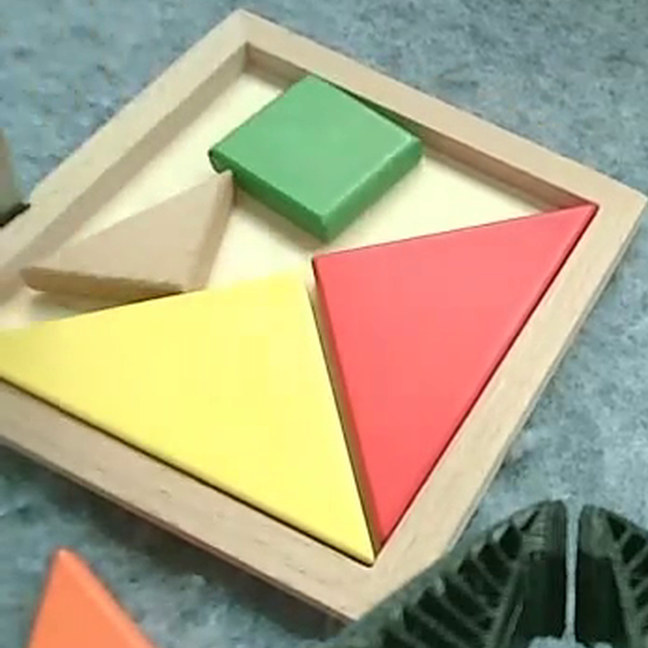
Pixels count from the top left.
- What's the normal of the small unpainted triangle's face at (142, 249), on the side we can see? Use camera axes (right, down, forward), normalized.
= [-0.11, -0.58, -0.81]
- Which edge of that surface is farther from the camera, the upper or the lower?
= upper
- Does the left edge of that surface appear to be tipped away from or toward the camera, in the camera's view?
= away
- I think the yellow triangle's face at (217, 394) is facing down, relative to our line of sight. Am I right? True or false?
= false
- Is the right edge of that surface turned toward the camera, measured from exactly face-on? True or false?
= true
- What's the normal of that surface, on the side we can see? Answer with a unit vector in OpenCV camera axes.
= [-0.14, -0.52, -0.84]
